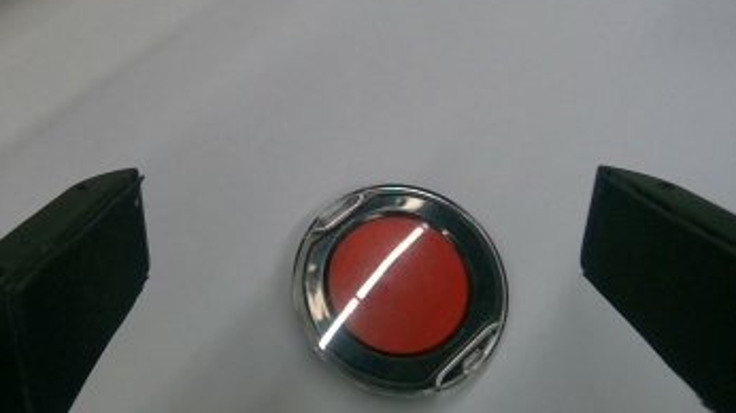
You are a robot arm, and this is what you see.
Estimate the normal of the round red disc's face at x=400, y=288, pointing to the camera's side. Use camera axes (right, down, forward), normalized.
[0.08, -0.43, -0.90]
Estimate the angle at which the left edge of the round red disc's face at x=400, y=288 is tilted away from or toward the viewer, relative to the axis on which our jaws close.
2° away from the viewer.
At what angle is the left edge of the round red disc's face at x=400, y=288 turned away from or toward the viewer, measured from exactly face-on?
8° toward the viewer.
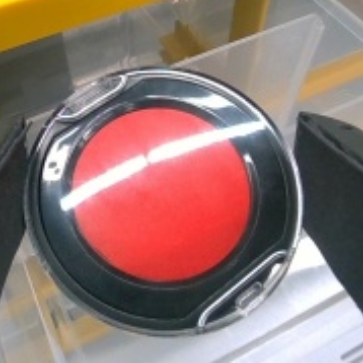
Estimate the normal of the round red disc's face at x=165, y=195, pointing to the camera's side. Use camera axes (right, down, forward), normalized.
[0.16, -0.08, -0.98]
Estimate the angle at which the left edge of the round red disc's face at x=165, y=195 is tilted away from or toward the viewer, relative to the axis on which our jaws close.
0°.
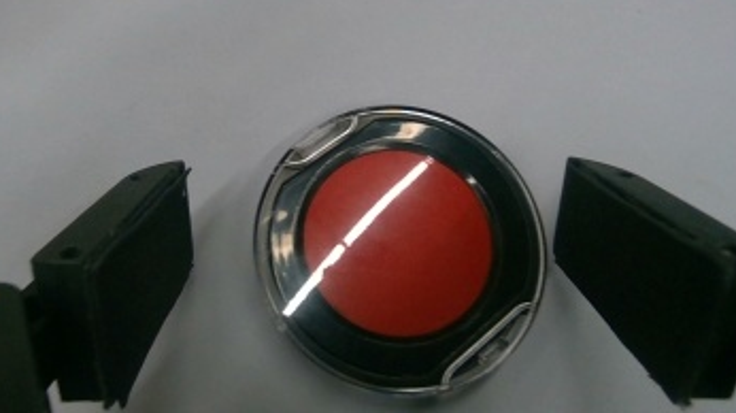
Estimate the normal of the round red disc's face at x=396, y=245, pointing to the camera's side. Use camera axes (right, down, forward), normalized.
[0.11, -0.27, -0.96]
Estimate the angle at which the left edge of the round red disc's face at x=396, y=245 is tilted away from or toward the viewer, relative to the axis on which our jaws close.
1° toward the viewer.
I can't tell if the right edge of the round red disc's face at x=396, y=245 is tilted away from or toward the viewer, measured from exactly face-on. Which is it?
Away from the viewer.
